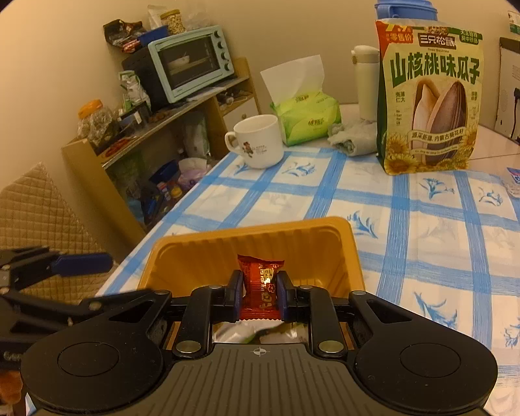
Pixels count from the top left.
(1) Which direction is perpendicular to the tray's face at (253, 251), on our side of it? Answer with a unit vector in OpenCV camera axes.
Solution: [-0.13, 0.43, -0.90]
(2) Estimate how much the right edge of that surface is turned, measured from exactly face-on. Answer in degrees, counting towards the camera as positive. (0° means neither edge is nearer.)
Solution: 10
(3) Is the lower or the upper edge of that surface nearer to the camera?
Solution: upper
